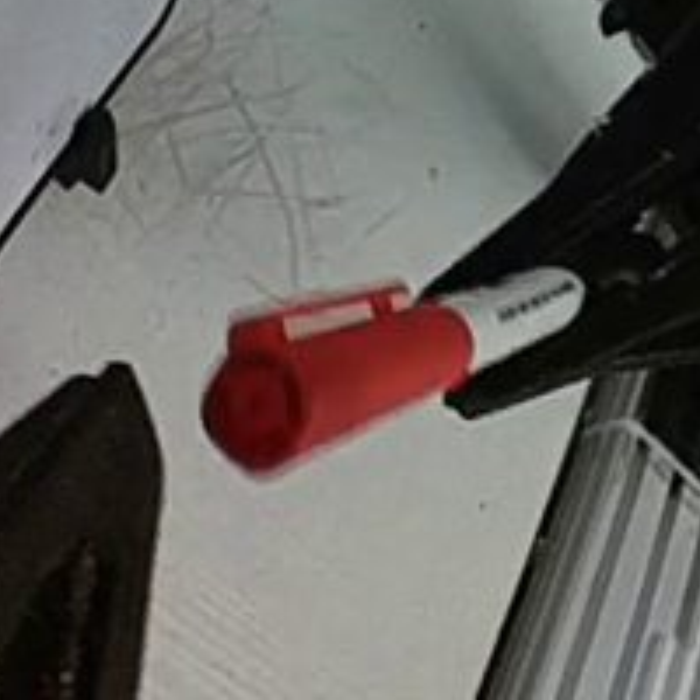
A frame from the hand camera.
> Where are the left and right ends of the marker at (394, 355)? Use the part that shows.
(200, 414) and (584, 289)
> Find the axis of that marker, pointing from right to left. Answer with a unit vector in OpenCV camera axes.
x=-0.51, y=0.16, z=-0.85
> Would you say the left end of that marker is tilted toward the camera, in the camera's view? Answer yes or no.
Yes.
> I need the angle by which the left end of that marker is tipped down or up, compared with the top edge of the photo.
18 degrees down.
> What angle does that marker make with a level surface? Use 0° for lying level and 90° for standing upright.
14 degrees.
